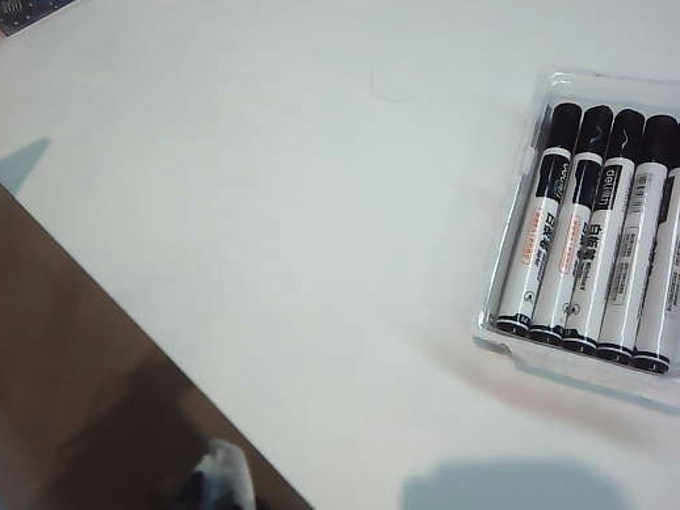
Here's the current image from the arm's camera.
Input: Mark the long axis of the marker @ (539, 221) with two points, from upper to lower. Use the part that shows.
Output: (571, 103) and (509, 332)
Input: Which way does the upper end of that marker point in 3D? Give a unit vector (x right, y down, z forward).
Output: x=0.33, y=-0.88, z=0.34
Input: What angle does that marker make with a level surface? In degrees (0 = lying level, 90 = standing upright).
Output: 1 deg.
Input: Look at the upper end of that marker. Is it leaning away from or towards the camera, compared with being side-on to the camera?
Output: Away.
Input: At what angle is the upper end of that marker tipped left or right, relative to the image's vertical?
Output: Right by 15 deg.
